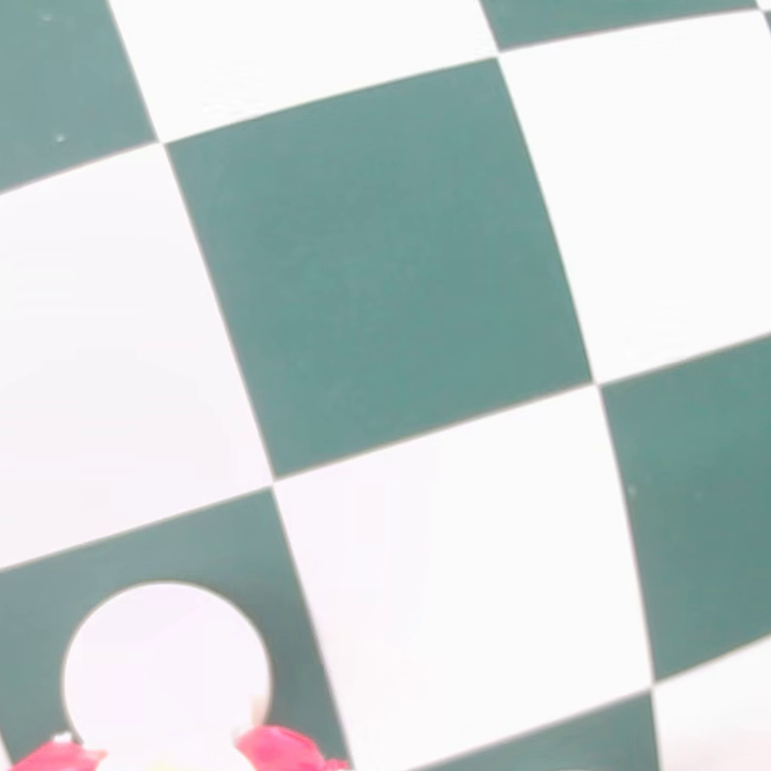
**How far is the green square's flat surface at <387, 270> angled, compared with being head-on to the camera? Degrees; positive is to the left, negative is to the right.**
-10

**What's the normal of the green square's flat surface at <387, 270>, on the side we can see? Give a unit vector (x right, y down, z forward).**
x=0.18, y=0.14, z=-0.98

